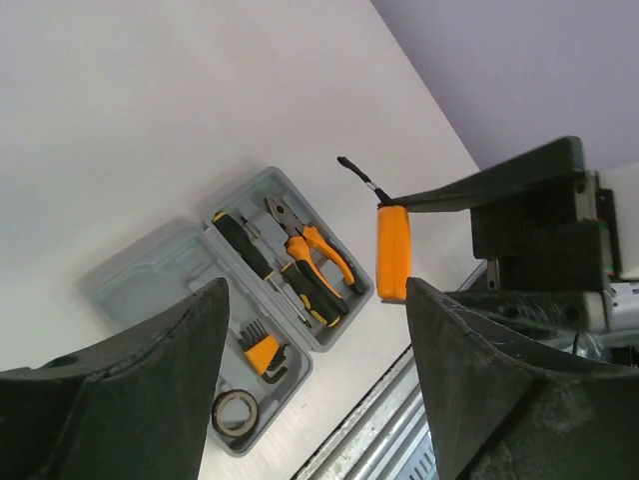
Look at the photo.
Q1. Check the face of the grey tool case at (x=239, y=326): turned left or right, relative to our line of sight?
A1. right

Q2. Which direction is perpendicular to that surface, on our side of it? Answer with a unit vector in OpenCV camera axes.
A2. (0.45, -0.32, -0.84)

